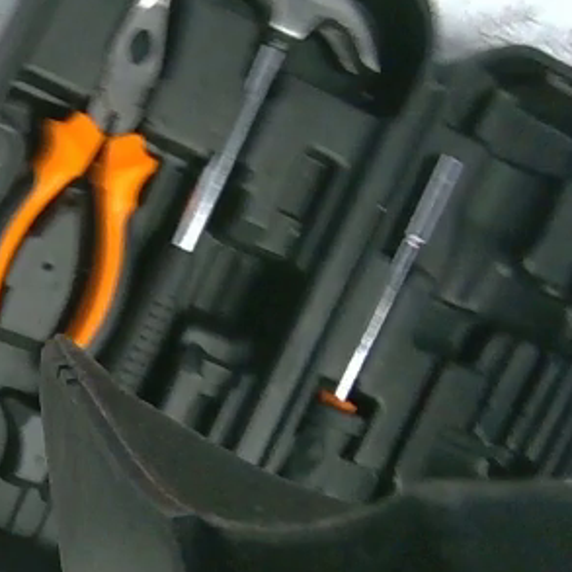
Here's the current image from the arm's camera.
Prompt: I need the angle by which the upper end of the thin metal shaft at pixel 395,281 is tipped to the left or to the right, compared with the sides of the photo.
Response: 25 degrees to the right

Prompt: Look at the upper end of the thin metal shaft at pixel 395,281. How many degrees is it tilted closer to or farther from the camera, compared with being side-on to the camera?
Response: 7 degrees farther from the camera

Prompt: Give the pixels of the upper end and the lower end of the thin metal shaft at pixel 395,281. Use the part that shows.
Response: 453,156 and 339,398

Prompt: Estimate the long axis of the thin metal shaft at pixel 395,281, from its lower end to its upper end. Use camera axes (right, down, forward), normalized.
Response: x=0.40, y=-0.92, z=0.06

